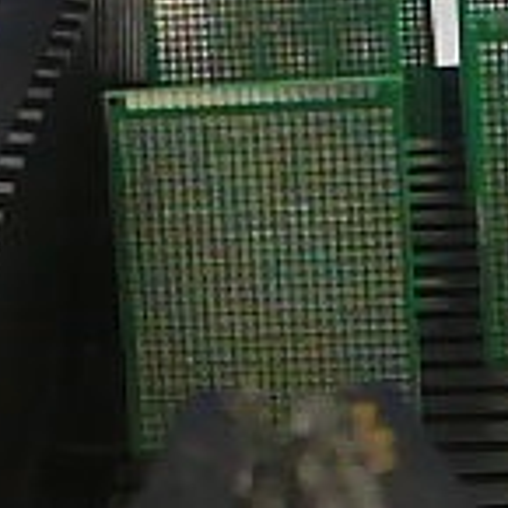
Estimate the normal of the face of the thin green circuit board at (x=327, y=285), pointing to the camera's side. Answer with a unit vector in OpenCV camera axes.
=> [-0.06, 0.32, -0.95]
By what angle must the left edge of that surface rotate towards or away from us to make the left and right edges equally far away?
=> Turn it towards us by 1°.
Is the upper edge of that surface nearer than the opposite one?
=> Yes.
